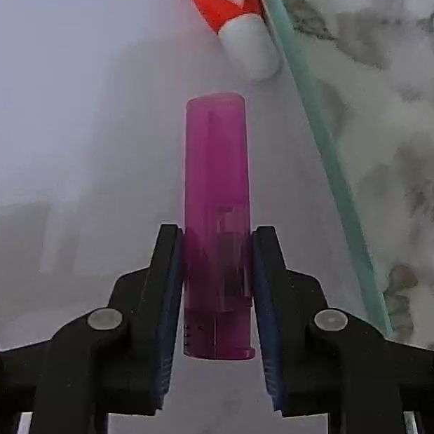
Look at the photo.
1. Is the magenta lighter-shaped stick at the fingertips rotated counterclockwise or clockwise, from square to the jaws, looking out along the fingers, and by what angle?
Counterclockwise by 2°
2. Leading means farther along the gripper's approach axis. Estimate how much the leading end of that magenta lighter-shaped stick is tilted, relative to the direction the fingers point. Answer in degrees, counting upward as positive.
57
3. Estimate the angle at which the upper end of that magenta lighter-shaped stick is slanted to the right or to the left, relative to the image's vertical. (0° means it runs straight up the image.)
To the left by 2°
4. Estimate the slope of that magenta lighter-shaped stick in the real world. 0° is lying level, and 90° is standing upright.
2°
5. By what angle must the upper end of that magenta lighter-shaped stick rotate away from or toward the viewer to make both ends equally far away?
Turn it toward the viewer by 5°
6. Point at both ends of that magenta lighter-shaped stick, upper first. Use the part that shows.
212,93 and 221,360
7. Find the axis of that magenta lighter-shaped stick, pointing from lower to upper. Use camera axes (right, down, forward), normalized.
x=-0.03, y=-0.99, z=0.10
